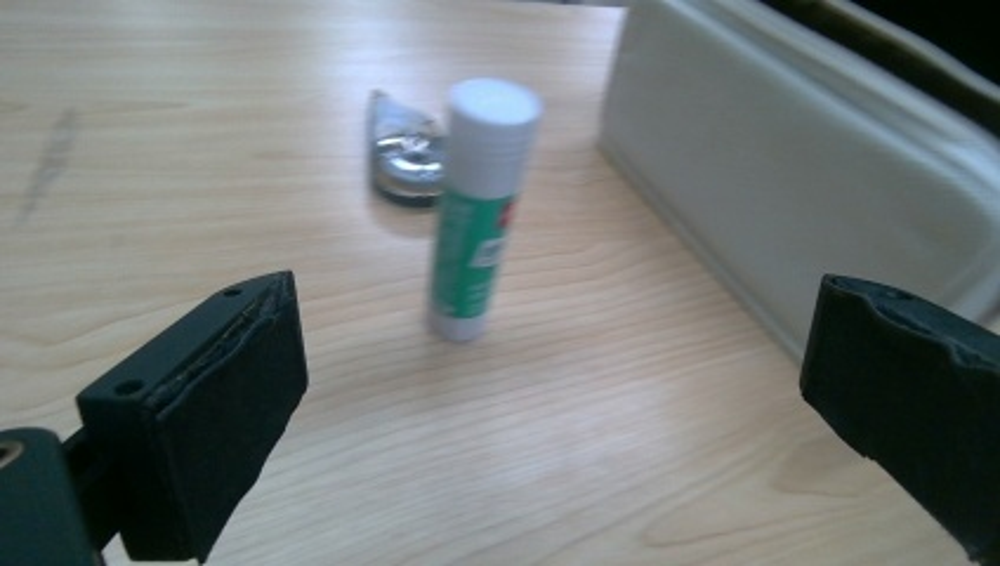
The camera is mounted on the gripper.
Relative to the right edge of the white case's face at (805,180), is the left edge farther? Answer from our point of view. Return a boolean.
true

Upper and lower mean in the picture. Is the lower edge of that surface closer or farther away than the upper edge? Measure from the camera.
farther away

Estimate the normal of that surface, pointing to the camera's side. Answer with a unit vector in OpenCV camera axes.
(-0.91, 0.24, -0.34)

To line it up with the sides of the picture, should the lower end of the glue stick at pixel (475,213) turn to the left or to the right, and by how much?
turn it 11 degrees right

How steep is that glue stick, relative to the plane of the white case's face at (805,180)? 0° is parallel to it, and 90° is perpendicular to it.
6 degrees

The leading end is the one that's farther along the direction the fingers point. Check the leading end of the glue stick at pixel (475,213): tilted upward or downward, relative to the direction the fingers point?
down

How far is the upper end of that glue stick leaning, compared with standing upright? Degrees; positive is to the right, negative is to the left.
0

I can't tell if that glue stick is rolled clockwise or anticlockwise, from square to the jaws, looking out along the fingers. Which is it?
clockwise

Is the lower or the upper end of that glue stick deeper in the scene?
lower

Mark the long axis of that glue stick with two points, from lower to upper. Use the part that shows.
(451,340) and (501,80)

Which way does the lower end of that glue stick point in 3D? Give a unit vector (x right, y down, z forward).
(-0.19, 0.71, 0.68)

